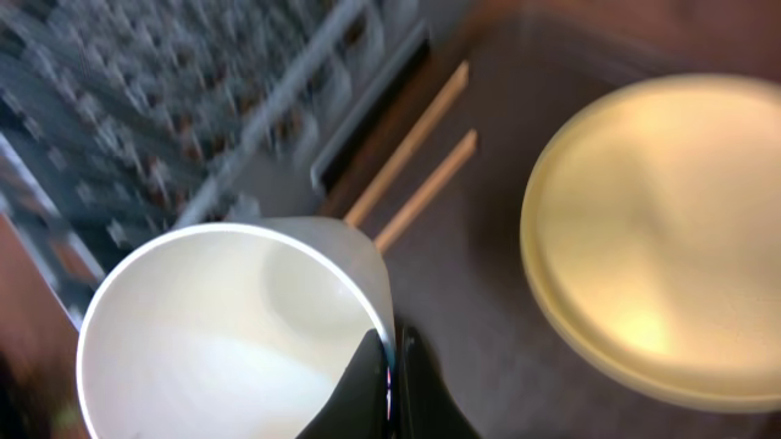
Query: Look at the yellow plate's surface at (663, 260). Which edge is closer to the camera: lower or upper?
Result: The lower edge
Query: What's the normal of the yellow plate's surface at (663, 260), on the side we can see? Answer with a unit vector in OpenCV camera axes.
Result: x=-0.31, y=-0.24, z=-0.92
